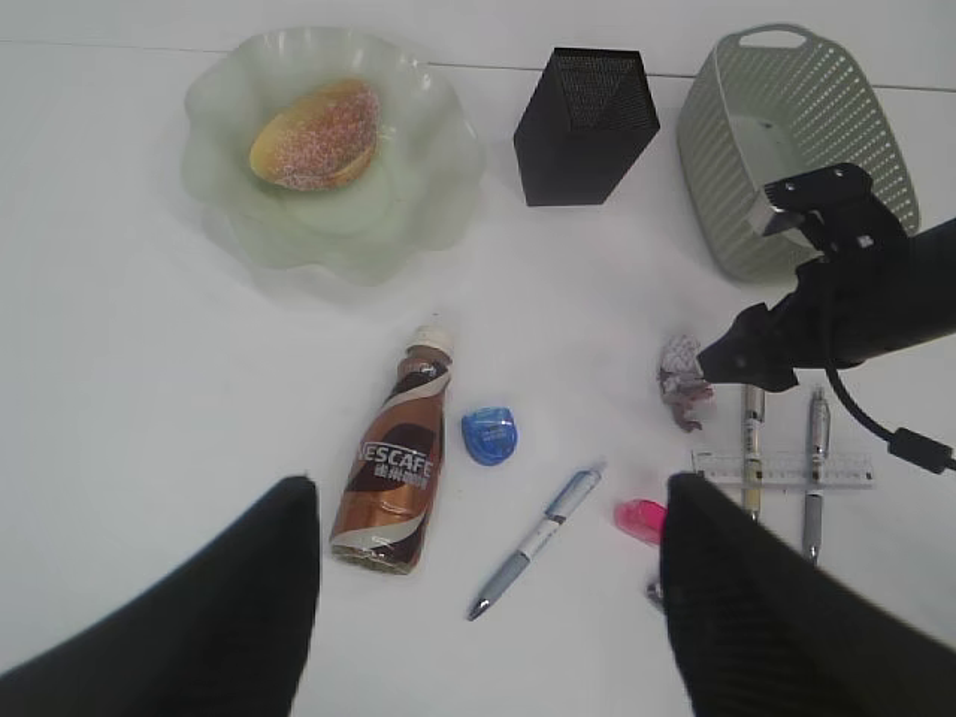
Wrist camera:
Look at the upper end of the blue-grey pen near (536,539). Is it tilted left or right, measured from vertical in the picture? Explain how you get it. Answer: Ends: upper (600,461); lower (469,620)
Result: right
